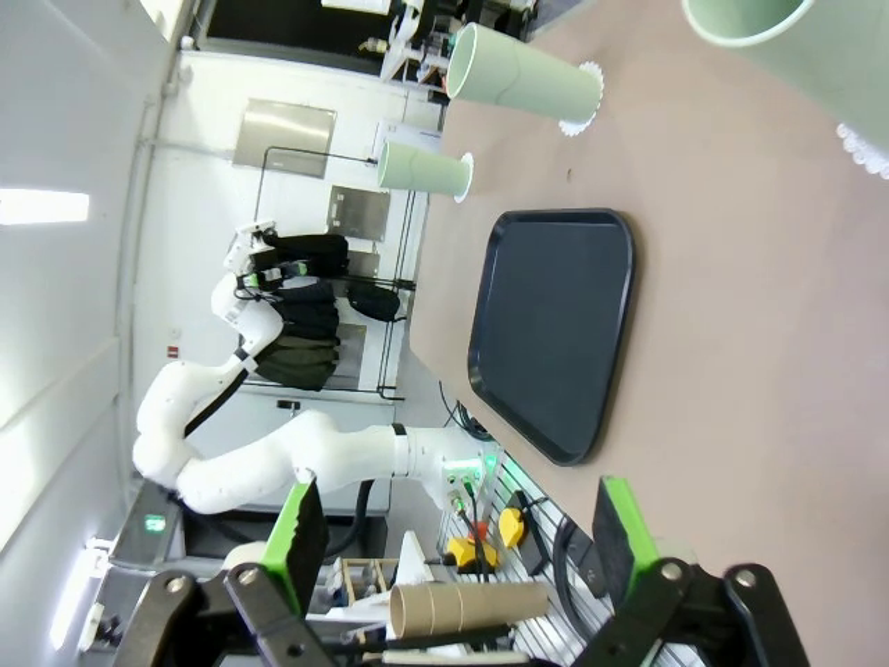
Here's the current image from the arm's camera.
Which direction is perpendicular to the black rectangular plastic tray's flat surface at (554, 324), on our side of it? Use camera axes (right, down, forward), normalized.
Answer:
x=-0.94, y=-0.10, z=-0.32
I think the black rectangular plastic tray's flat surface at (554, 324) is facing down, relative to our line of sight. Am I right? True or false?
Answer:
False
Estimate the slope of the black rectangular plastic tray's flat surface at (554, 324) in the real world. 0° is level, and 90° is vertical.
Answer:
0 deg
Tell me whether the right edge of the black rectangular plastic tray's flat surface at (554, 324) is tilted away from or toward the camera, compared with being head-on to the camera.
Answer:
Toward
